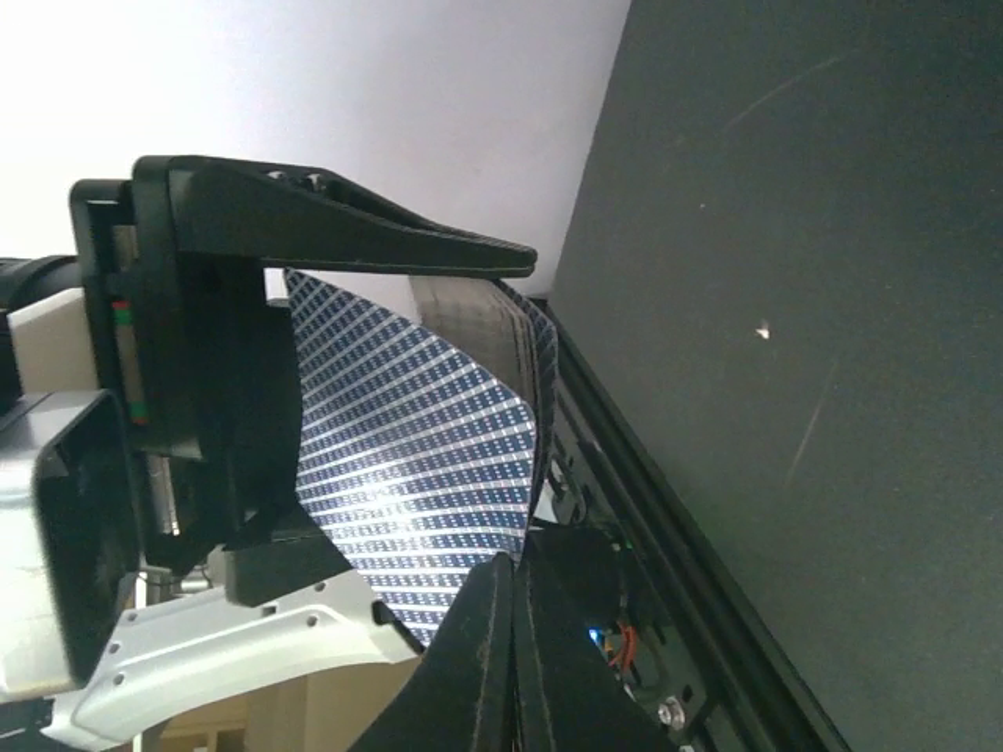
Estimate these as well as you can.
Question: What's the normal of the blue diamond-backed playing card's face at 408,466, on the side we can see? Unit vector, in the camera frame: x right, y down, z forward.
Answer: x=-0.61, y=0.01, z=-0.79

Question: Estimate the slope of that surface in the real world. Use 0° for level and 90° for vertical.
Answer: 34 deg

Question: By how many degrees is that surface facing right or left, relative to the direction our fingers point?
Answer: 40 deg left

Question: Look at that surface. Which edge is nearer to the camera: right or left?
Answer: the right edge

